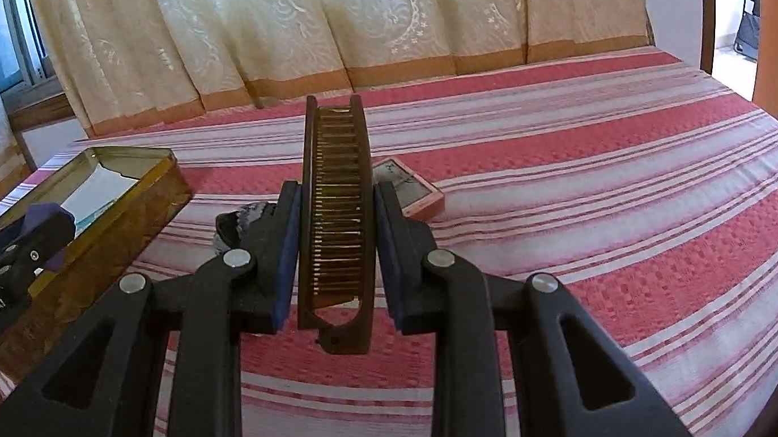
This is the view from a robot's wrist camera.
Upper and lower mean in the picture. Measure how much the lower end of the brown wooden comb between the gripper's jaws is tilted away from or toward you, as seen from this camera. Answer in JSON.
{"direction": "toward", "degrees": 26}
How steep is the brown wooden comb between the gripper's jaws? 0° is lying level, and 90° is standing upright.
24°
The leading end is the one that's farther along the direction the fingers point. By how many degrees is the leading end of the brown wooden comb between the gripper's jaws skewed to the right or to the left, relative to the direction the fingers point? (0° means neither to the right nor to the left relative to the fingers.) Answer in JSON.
{"direction": "right", "degrees": 2}
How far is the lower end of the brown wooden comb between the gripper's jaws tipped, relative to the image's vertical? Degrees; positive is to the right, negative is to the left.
-1
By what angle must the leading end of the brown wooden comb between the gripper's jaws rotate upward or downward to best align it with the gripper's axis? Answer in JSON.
{"turn": "down", "degrees": 32}
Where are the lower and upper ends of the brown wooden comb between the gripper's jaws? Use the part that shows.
<333, 354> and <340, 95>
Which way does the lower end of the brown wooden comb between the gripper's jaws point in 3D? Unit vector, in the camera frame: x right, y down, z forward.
[0.06, 0.92, -0.40]
